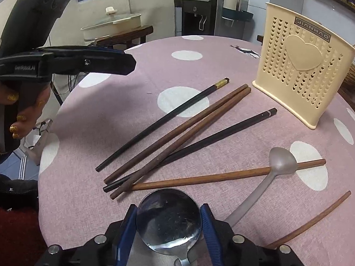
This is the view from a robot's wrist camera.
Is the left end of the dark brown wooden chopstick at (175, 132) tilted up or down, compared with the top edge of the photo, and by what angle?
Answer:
34 degrees down
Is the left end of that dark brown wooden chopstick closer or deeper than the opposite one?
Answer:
closer
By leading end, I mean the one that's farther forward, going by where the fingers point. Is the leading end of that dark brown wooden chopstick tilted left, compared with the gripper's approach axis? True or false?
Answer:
false
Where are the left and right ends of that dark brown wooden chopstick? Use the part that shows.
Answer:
(104, 183) and (247, 86)
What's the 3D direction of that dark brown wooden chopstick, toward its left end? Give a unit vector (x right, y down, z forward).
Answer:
(-0.72, 0.50, -0.48)
